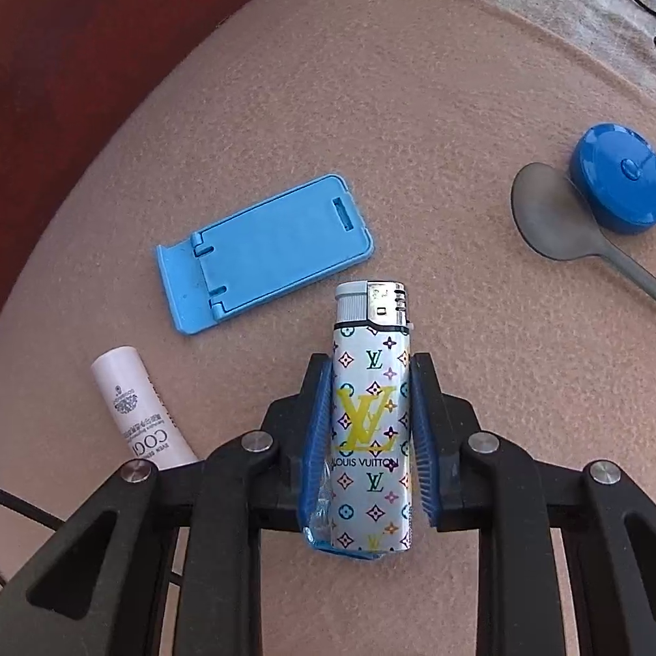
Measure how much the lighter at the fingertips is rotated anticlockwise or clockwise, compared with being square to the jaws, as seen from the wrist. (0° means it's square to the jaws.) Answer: 0°.
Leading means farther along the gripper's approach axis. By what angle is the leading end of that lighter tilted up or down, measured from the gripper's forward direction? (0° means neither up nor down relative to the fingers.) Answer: Up by 55°.
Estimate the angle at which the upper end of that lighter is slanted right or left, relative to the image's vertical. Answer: 0°.
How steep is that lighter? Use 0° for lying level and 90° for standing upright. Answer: 3°.
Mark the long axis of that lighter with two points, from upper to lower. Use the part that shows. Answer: (372, 281) and (369, 554)
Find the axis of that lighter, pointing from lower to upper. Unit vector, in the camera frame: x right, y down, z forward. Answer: [0.04, -0.98, 0.18]
